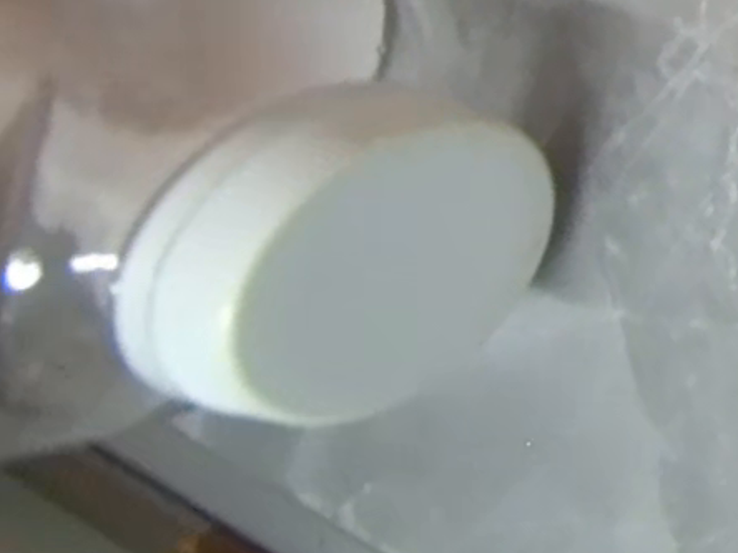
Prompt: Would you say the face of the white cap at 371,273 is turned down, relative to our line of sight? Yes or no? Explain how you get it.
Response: Normal (right, down, forward): (0.57, 0.31, -0.76)
Result: Yes

